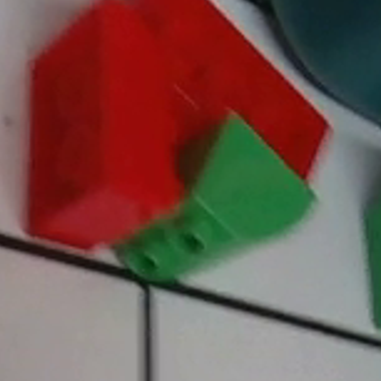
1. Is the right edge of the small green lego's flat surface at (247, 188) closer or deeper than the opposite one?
Deeper.
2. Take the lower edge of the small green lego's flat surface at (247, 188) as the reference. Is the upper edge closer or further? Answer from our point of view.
Further.
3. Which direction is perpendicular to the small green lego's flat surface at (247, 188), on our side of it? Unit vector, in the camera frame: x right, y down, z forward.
(0.65, -0.33, -0.69)
